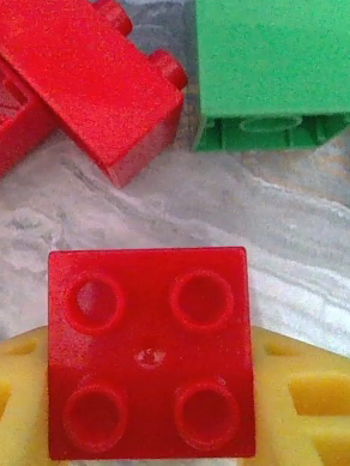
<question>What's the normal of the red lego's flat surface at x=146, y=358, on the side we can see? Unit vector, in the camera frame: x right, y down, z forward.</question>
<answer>x=0.04, y=0.01, z=-1.00</answer>
